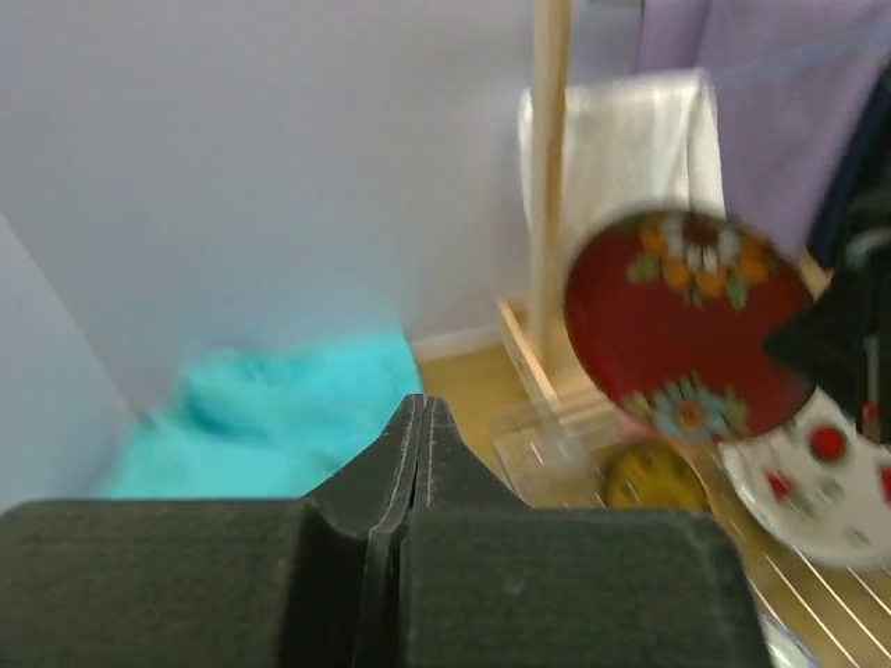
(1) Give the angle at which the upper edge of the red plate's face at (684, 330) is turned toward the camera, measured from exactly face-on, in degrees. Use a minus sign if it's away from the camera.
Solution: 29
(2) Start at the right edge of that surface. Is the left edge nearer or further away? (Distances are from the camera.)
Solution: Further away
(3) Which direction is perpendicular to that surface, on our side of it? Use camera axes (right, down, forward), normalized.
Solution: [-0.66, 0.46, -0.60]
